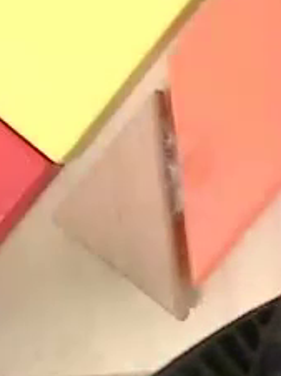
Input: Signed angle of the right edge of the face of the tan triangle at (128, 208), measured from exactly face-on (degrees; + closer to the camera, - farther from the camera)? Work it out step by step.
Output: Normal (right, down, forward): (-0.31, 0.12, -0.94)
Result: 19
